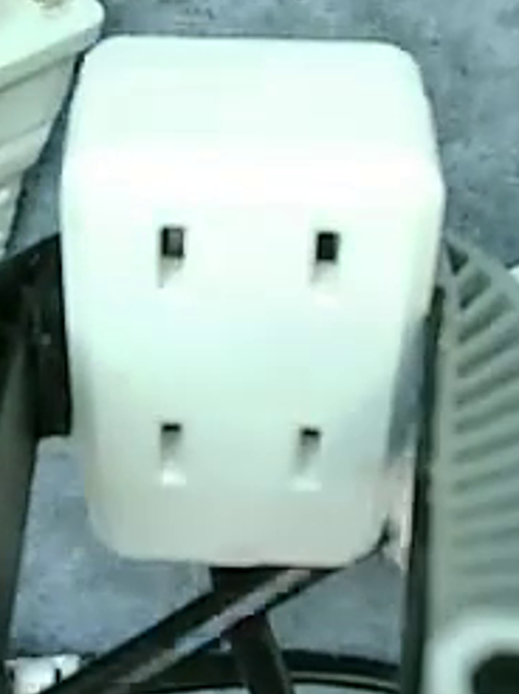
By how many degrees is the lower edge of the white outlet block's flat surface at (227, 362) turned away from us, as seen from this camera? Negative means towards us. 40
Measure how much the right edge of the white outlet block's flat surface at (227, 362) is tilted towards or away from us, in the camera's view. 3° towards us
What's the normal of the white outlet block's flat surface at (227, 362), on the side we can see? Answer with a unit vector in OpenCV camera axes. [-0.02, 0.64, -0.77]
